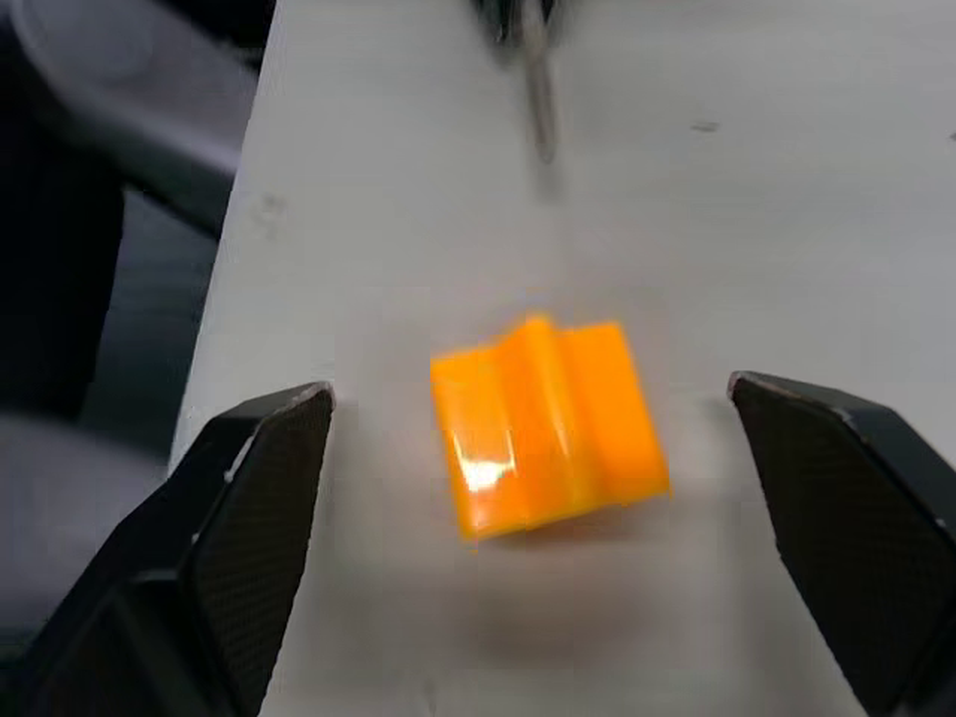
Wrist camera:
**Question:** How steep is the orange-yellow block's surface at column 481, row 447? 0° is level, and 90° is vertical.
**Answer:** 5 degrees

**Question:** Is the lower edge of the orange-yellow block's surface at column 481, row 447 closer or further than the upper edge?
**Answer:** closer

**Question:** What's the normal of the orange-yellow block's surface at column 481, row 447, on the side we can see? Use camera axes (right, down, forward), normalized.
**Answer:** (-0.08, -0.35, -0.93)

